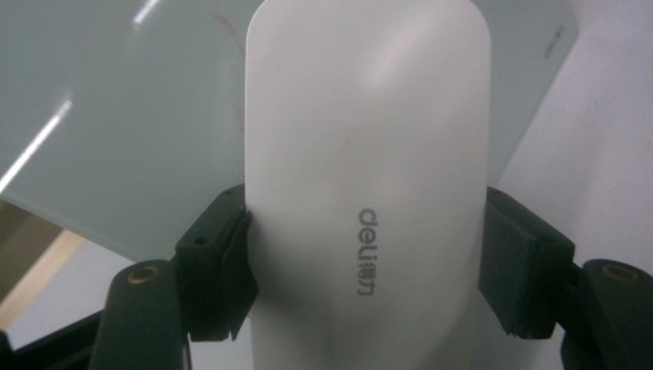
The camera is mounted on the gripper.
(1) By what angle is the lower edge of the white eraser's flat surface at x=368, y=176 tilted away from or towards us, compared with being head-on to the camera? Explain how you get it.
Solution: Normal (right, down, forward): (-0.02, 0.10, -0.99)
Result: 4° away.
